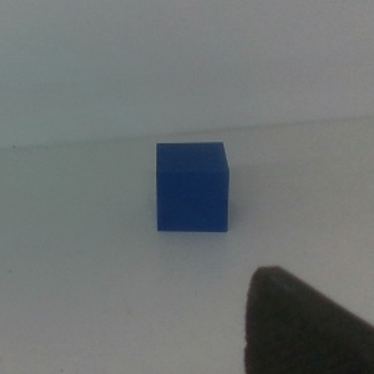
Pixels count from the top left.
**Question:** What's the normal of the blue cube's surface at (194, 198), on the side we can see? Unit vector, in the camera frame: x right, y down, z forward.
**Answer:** [-0.05, 0.54, -0.84]

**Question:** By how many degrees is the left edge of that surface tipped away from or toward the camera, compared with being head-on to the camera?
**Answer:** away by 3°

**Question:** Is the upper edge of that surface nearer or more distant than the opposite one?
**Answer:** nearer

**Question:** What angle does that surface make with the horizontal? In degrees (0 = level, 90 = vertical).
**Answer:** 85°

